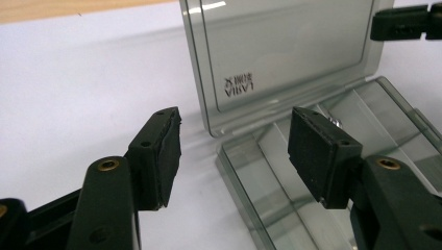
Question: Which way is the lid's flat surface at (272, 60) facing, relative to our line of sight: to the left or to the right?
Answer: Right

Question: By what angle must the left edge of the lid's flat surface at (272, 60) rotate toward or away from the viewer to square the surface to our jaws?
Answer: Turn it 28 degrees away from the viewer

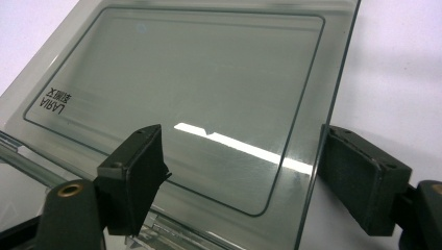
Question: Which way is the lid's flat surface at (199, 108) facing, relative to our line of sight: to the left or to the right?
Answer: Left

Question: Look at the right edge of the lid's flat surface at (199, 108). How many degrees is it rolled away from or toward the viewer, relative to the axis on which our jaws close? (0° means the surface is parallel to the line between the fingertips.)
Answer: 18 degrees toward

